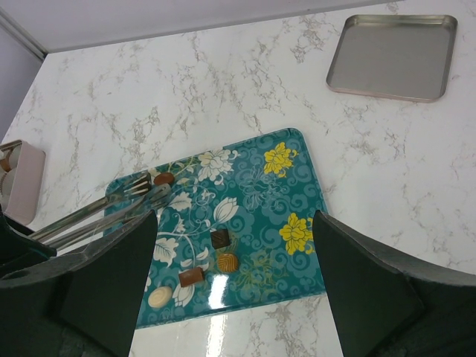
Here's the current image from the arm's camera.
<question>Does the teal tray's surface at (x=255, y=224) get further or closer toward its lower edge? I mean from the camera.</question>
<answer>closer</answer>
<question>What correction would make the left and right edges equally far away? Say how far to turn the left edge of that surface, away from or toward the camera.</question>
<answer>turn it 13° toward the camera</answer>
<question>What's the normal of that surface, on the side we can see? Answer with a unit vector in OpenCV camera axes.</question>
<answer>[-0.27, -0.41, -0.87]</answer>
